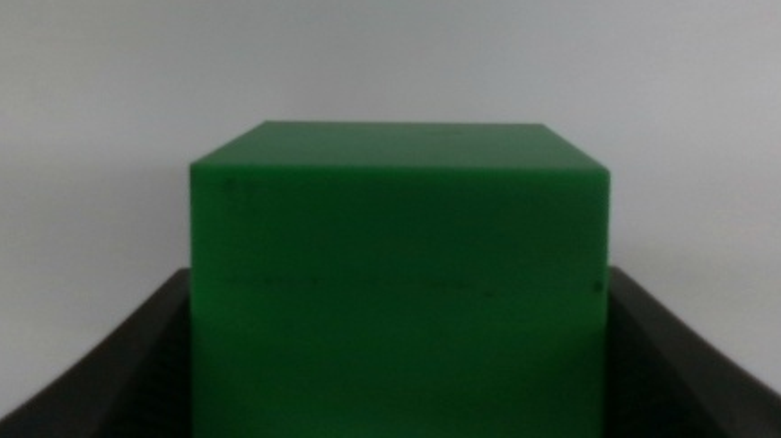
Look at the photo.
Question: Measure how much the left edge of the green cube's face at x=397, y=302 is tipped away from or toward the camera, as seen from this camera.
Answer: Toward the camera by 2°

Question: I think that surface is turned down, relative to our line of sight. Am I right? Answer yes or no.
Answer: Yes

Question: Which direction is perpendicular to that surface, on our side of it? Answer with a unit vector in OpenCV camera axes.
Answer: x=0.03, y=0.25, z=-0.97

